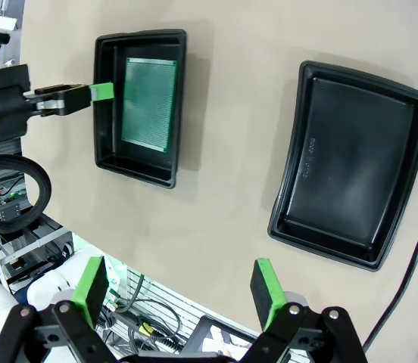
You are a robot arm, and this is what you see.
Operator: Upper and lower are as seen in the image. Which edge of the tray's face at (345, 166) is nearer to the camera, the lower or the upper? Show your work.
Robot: Normal (right, down, forward): x=-0.44, y=0.27, z=-0.86
Result: Upper.
